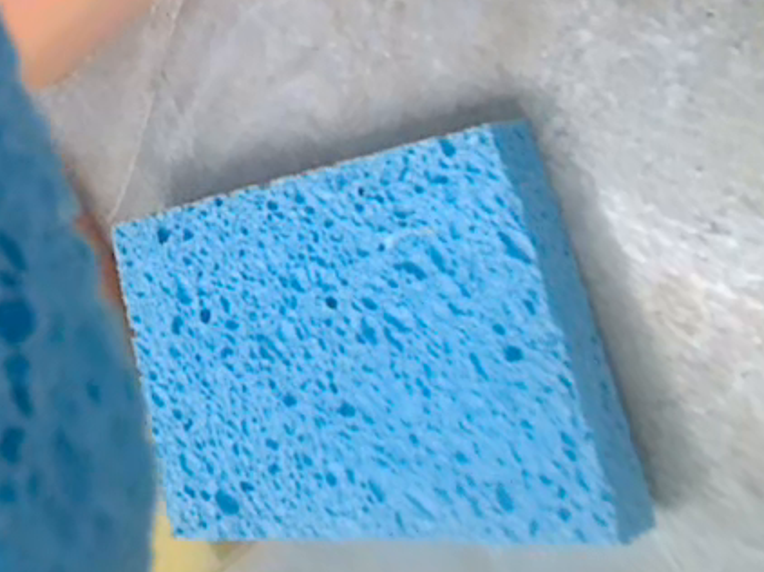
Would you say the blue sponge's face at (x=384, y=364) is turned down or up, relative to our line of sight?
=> Down.
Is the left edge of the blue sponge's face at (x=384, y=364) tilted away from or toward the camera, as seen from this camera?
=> Away.
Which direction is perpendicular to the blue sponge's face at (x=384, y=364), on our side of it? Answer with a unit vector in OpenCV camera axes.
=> [-0.58, 0.20, -0.79]
